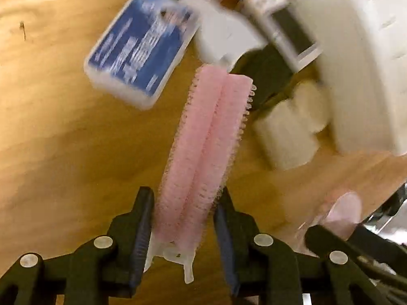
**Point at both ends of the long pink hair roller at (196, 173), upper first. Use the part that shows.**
(230, 70) and (158, 274)

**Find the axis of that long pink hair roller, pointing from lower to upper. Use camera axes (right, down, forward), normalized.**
(0.32, -0.94, -0.14)

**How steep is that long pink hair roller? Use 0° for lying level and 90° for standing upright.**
16°.

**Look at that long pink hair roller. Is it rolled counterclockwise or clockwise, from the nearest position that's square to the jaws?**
CW.

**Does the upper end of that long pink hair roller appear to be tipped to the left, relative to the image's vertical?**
No.

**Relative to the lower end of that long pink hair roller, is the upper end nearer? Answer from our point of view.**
Yes.

